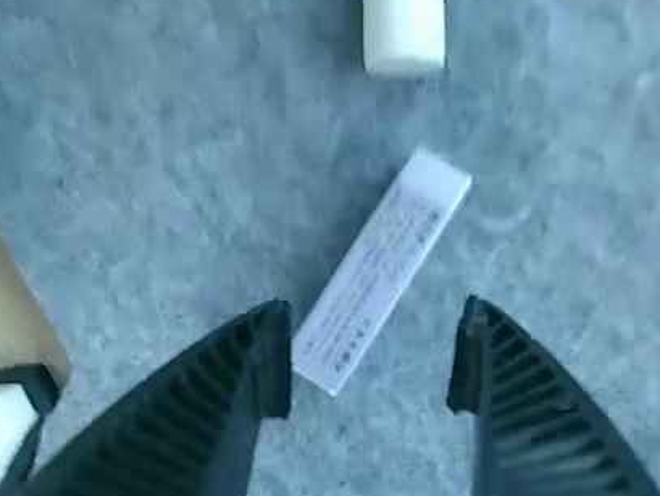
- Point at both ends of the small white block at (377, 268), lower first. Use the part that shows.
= (309, 381) and (444, 159)
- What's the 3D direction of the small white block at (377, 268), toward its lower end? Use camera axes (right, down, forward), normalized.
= [-0.53, 0.85, 0.00]
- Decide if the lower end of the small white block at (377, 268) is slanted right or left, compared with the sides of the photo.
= Left
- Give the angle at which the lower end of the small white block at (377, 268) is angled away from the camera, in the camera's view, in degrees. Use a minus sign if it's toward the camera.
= -1
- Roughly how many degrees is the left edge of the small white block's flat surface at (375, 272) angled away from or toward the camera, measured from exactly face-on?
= Away from the camera by 1°
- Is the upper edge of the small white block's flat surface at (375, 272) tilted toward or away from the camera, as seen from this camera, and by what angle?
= Away from the camera by 1°
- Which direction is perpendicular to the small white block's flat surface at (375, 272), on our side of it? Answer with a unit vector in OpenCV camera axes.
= [-0.08, -0.05, -1.00]
